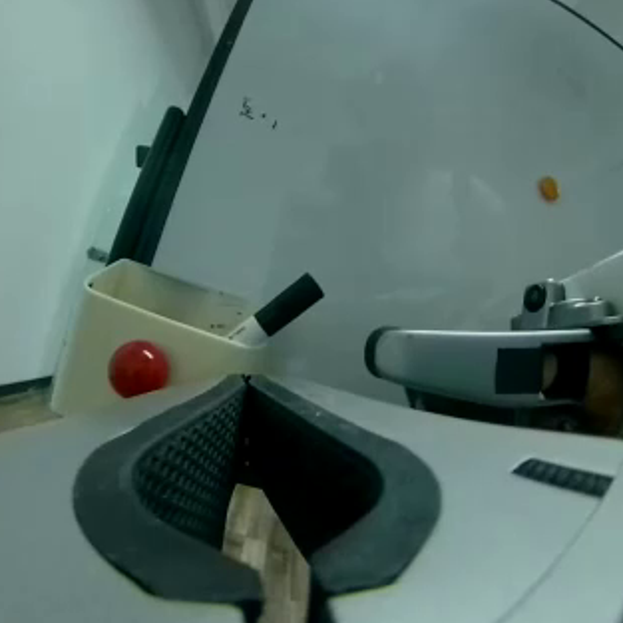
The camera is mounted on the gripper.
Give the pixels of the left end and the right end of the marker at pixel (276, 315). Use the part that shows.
(234, 345) and (316, 283)

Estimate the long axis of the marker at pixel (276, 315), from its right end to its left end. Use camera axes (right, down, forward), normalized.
[-0.77, 0.61, -0.19]

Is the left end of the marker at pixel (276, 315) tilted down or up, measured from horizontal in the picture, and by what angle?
down by 37 degrees

